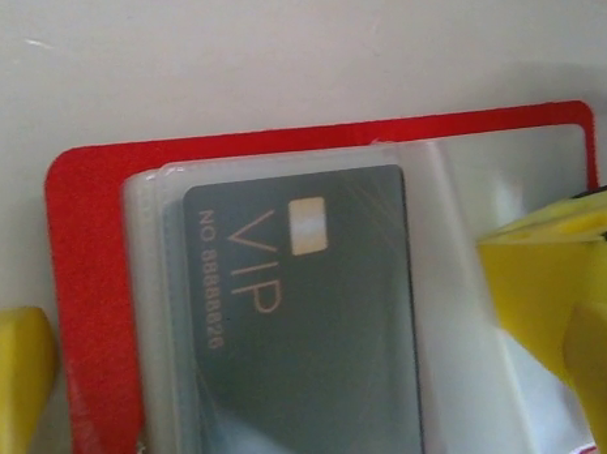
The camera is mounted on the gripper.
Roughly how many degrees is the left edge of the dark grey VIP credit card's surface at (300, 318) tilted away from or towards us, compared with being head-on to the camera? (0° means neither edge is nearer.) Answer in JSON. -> {"direction": "towards", "degrees": 27}
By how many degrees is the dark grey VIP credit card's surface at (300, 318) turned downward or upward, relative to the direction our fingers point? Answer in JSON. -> {"direction": "up", "degrees": 29}
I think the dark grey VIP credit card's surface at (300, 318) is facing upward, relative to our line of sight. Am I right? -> No.
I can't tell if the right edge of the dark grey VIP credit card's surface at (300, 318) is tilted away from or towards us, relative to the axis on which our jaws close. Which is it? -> Away.
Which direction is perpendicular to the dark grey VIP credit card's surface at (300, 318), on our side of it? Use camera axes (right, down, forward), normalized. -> (0.45, 0.10, -0.89)
